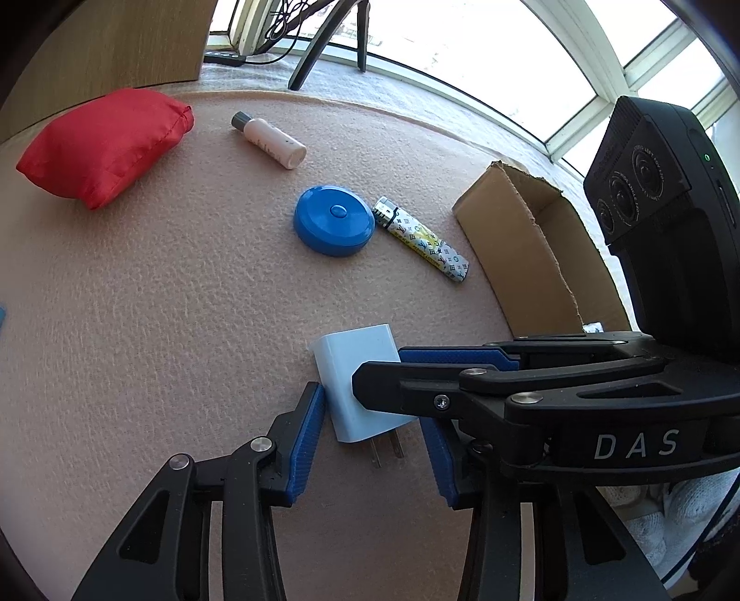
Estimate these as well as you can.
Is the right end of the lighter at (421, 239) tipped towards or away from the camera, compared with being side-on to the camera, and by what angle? 7° away.
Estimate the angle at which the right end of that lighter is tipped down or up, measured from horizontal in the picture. 37° down.
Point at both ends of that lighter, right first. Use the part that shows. (466, 276) and (374, 205)
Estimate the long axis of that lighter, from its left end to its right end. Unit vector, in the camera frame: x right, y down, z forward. [0.81, 0.58, 0.11]
